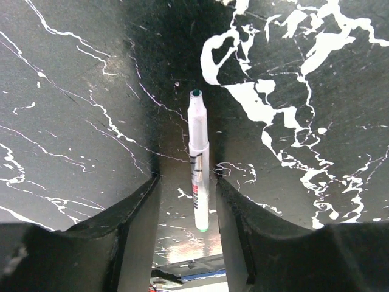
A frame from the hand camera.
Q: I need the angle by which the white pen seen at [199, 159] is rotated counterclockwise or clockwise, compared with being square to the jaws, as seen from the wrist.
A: 3 degrees counterclockwise
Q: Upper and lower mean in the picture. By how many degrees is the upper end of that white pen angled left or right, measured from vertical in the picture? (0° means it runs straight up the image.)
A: 3 degrees left
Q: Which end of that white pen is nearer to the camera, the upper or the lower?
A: the upper end
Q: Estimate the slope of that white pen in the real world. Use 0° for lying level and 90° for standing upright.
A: 4 degrees
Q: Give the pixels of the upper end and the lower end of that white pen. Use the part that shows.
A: [195, 89] and [202, 231]
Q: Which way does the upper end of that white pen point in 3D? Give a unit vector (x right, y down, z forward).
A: (-0.05, -0.71, -0.71)
